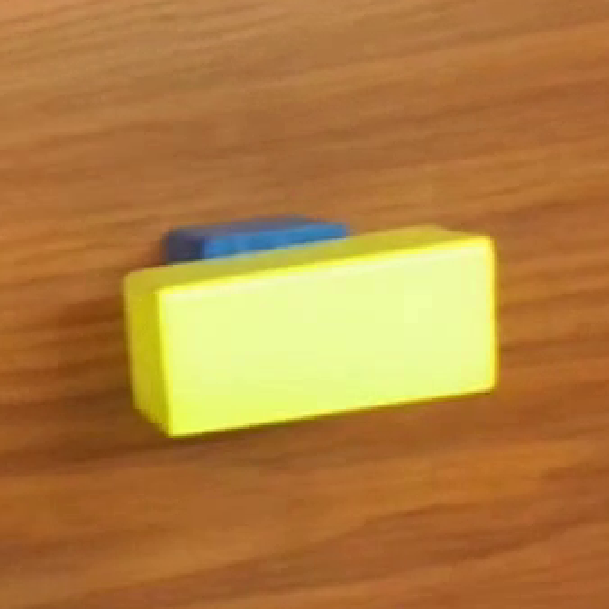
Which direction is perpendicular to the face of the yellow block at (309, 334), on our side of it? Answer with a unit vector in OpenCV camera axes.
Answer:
x=0.32, y=0.22, z=-0.92
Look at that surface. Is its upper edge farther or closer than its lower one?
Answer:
Closer
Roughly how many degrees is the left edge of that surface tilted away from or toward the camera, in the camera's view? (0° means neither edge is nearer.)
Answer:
20 degrees toward the camera
